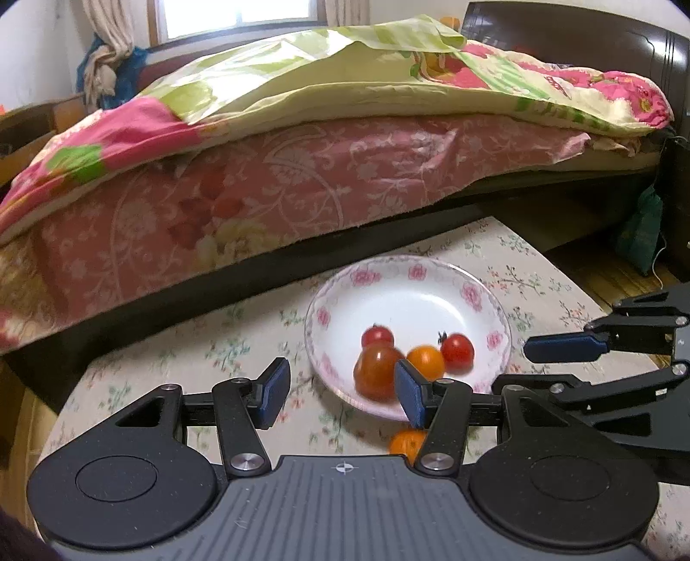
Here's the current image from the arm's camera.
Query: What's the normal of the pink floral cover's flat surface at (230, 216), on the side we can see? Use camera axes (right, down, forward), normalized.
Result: [0.36, 0.30, -0.88]
